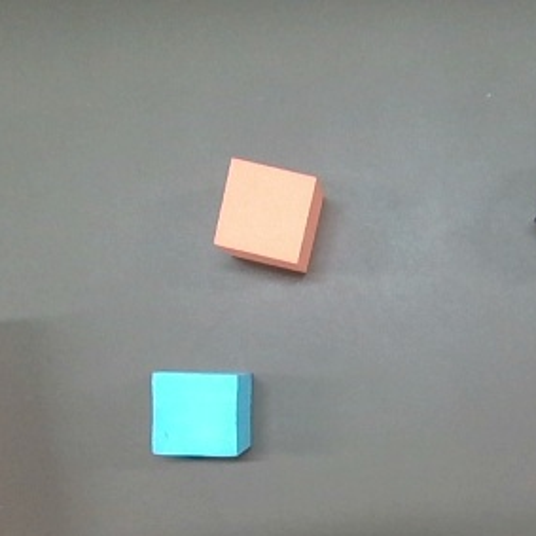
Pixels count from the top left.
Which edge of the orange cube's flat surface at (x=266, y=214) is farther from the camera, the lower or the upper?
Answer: Upper
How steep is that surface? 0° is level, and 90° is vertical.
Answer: 2 deg
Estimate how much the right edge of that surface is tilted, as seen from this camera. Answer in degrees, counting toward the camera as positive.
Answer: 10
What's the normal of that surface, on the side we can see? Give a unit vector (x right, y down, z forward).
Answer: (-0.17, -0.12, -0.98)
